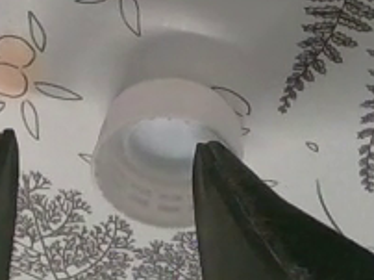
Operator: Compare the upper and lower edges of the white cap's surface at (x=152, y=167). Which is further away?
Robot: The lower edge.
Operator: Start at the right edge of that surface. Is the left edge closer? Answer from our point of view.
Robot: No.
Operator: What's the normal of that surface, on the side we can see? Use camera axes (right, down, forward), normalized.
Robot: x=-0.12, y=0.65, z=-0.75
